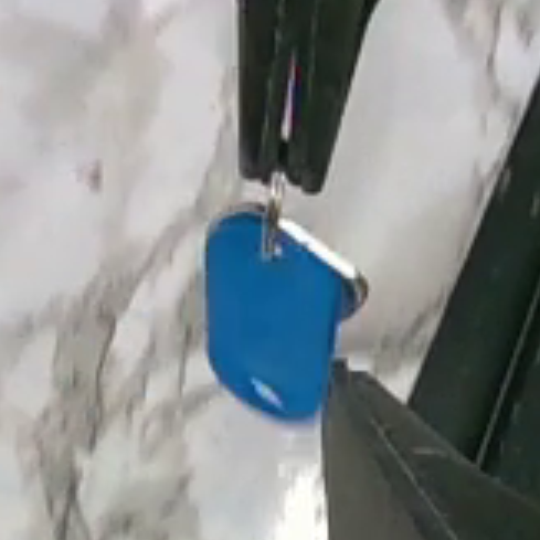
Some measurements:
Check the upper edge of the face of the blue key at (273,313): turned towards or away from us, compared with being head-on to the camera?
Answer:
Towards us.
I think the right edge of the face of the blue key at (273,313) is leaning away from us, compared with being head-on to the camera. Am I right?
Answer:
No.
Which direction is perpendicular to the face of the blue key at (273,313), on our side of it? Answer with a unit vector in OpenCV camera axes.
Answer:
[-0.25, 0.59, -0.76]
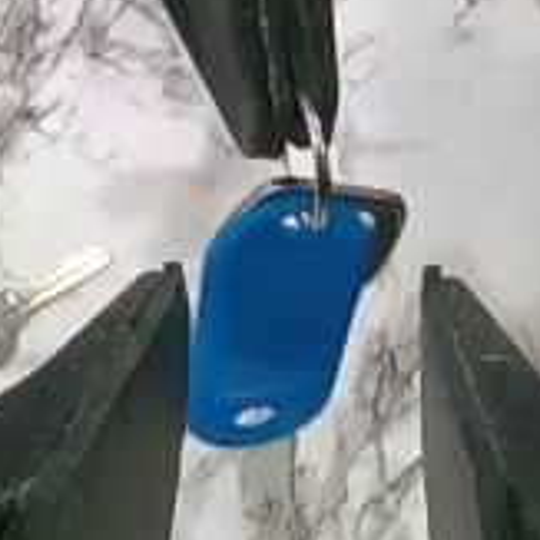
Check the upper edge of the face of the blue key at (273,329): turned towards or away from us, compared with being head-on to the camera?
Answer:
Towards us.
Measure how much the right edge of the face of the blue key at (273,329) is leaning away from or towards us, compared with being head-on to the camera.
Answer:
2° away from us.
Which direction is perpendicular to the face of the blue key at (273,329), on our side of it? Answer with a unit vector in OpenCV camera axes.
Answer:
[0.03, 0.56, -0.83]
